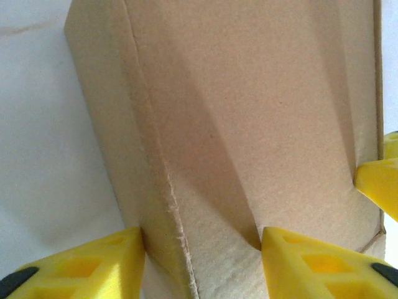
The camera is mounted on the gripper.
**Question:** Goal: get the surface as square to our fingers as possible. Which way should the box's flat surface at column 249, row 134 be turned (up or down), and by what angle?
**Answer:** turn it down by 18°

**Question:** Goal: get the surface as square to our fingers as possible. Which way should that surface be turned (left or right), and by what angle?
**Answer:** turn it left by 36°

